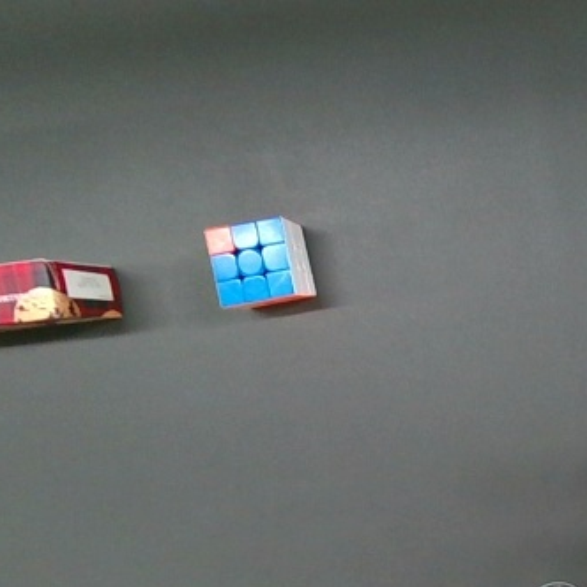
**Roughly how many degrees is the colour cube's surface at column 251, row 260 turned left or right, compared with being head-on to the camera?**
18 degrees left.

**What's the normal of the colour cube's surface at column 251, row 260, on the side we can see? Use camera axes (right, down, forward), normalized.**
x=-0.26, y=0.00, z=-0.96

